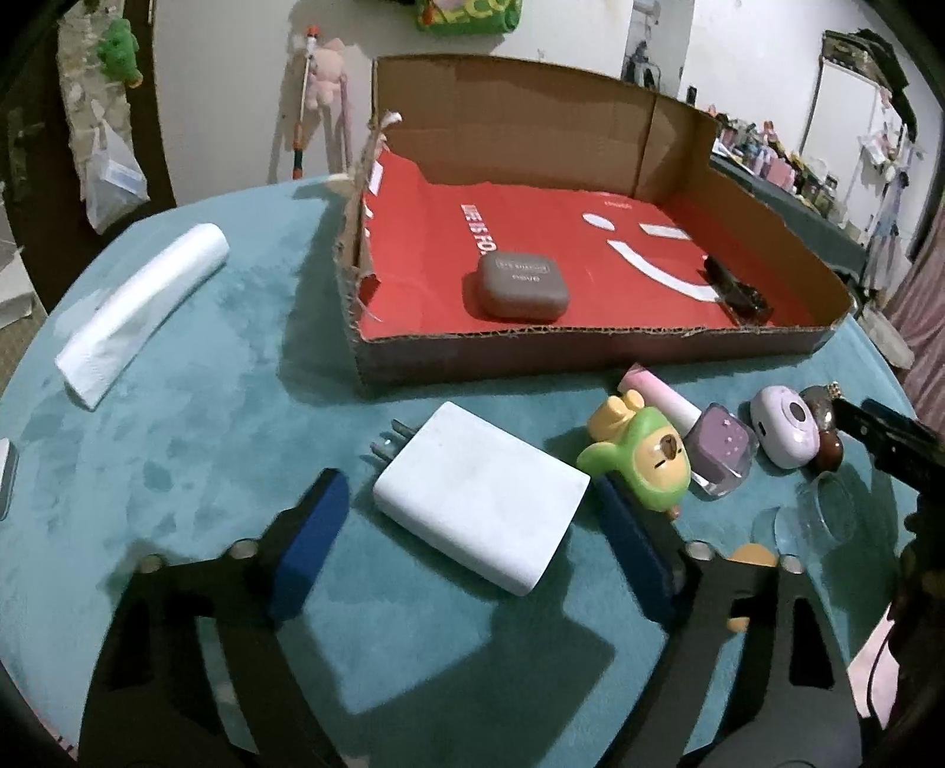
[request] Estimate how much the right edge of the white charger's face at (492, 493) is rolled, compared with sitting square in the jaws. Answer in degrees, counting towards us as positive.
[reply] -3
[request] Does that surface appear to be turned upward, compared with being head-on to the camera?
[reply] Yes
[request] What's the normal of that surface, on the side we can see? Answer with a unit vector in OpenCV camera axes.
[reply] x=0.07, y=-0.63, z=-0.77
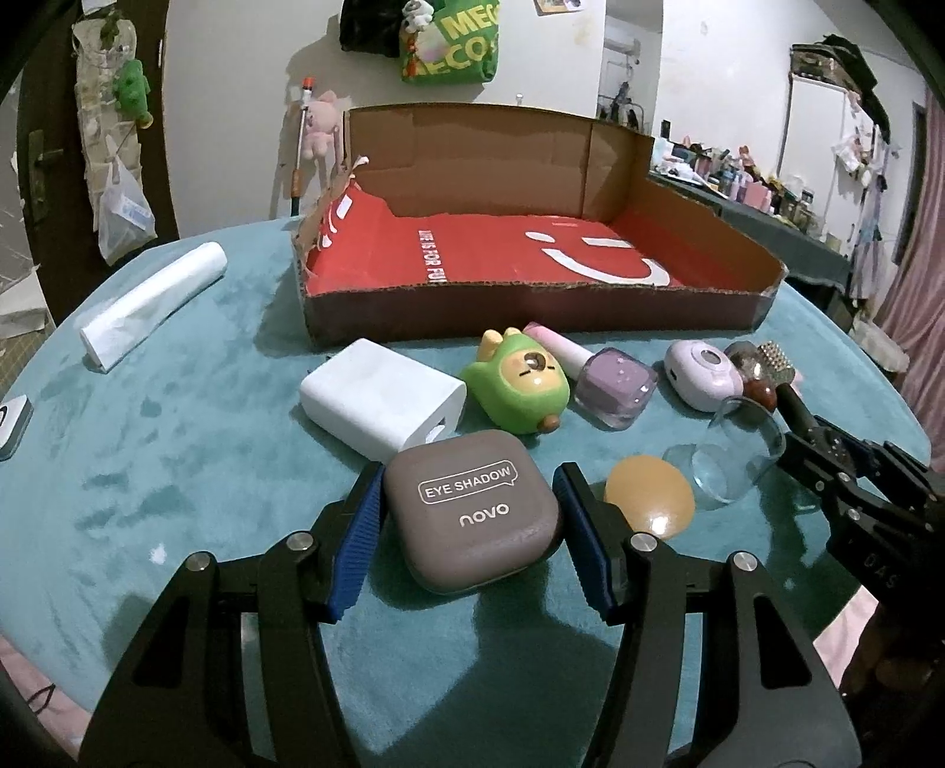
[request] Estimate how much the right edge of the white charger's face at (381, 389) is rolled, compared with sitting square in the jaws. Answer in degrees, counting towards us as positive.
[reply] -2
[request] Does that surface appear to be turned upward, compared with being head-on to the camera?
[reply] Yes
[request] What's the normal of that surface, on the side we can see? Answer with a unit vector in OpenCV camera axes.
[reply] x=0.05, y=-0.74, z=-0.67
